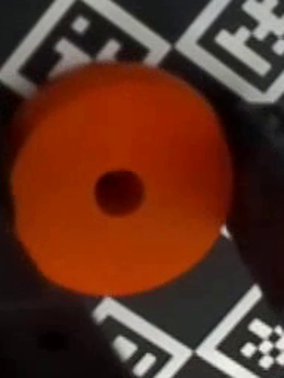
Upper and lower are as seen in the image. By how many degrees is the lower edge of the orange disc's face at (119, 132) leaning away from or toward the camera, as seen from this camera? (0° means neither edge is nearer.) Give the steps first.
Normal (right, down, forward): x=0.22, y=0.42, z=-0.88
Result: away from the camera by 22 degrees

